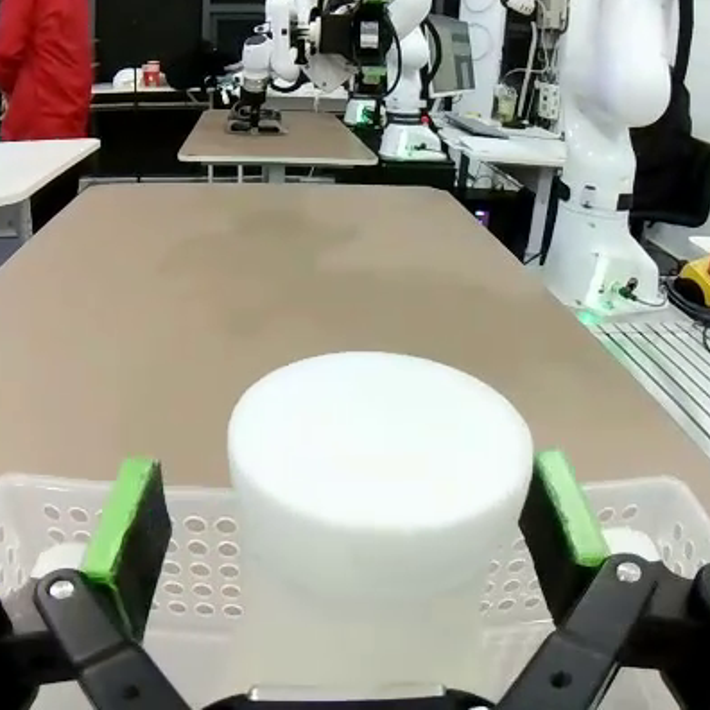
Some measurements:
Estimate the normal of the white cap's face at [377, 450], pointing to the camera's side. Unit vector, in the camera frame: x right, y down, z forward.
[-0.01, -0.88, -0.48]
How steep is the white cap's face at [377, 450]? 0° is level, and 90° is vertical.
4 degrees
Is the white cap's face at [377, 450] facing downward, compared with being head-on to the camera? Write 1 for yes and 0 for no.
0
